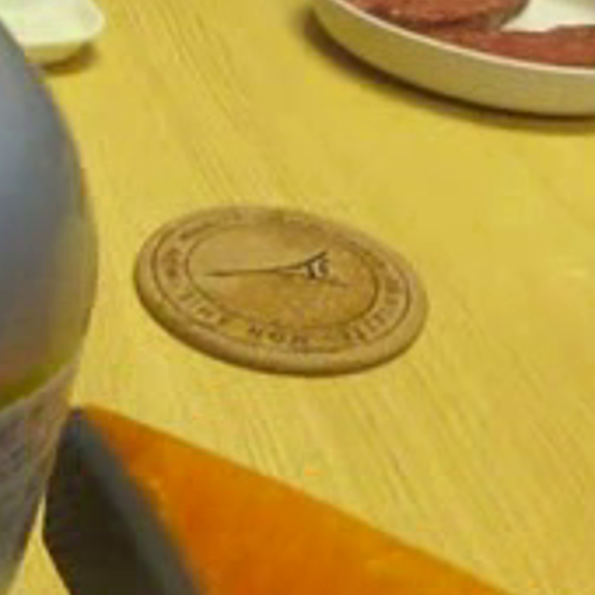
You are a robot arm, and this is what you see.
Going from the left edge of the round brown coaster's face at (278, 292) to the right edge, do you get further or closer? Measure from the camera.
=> Further
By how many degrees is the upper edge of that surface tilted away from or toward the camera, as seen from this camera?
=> 56 deg away
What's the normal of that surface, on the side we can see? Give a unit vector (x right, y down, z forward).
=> [0.19, -0.81, -0.56]
